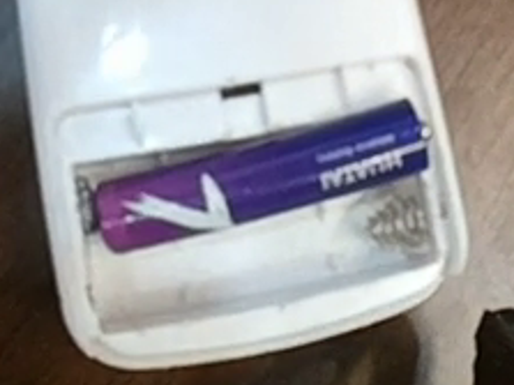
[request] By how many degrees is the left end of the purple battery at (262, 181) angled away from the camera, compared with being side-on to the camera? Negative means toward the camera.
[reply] -7
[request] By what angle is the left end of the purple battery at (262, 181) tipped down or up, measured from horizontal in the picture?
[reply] down by 15 deg
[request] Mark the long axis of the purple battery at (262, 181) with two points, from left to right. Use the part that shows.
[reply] (95, 222) and (427, 133)
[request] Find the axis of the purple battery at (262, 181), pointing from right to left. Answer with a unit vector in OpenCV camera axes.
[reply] x=-0.96, y=0.26, z=-0.10
